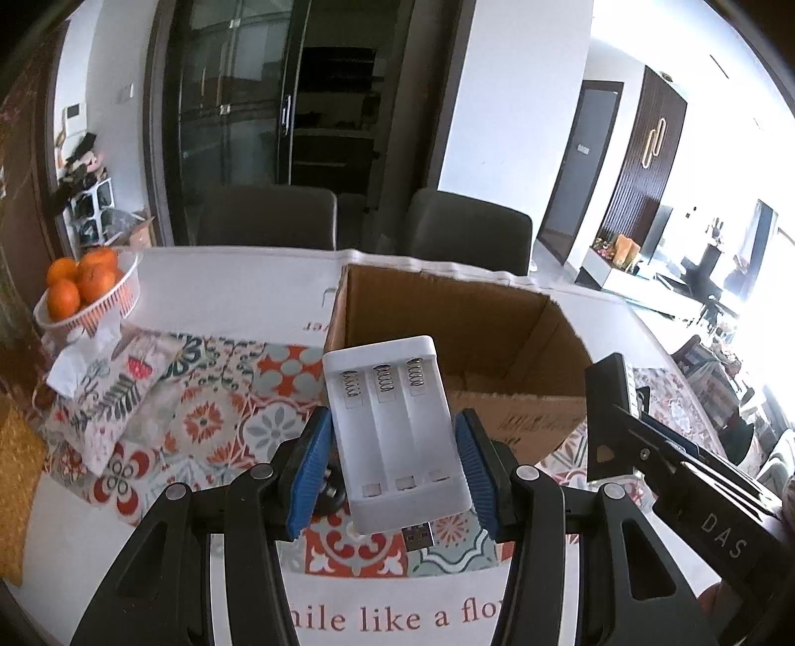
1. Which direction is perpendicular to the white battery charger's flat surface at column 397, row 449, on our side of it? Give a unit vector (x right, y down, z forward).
[0.07, -0.42, -0.91]
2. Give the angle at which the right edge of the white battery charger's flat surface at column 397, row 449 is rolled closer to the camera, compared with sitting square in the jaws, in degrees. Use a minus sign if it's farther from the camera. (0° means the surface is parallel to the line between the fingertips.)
-2
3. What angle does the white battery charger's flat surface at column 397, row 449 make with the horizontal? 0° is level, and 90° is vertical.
26°
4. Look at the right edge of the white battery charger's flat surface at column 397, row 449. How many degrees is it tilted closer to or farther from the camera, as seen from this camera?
4° farther from the camera
